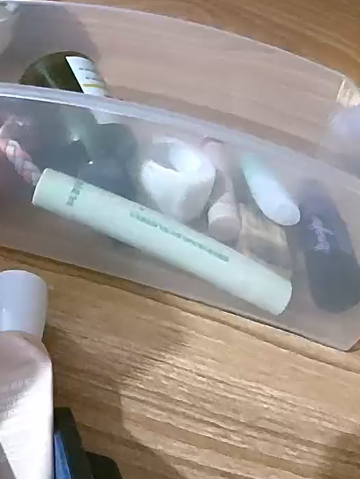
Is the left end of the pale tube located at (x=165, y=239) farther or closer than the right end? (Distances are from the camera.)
Closer
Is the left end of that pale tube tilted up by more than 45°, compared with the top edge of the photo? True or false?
False
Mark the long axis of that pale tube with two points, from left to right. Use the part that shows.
(x=37, y=184) and (x=288, y=302)
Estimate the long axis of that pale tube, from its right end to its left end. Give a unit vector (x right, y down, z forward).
x=-0.89, y=-0.40, z=-0.23
